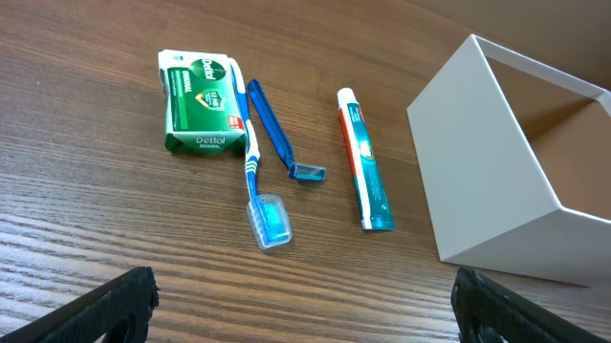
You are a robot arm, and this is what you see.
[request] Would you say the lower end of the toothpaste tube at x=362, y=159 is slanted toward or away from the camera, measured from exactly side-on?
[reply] toward
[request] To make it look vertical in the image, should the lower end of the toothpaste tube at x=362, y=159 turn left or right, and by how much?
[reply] turn it 15° left
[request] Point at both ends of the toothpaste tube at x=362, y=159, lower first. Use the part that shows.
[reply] x=381, y=231 and x=343, y=88
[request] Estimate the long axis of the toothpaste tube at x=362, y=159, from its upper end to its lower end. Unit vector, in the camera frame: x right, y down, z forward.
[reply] [0.16, 0.89, -0.42]
